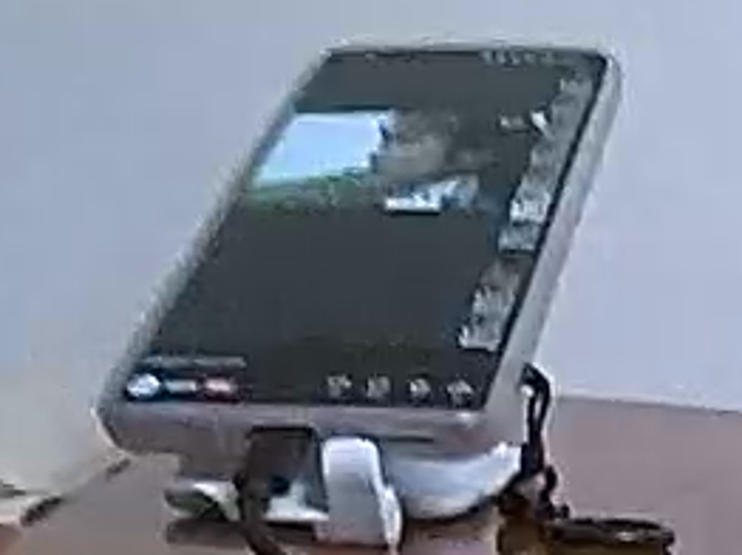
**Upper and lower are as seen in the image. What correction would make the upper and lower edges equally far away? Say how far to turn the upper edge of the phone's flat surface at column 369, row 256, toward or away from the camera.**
turn it 59° toward the camera

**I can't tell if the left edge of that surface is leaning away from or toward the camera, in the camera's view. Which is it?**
away from the camera

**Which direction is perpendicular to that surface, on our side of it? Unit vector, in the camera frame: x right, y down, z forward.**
x=-0.15, y=-0.84, z=-0.52

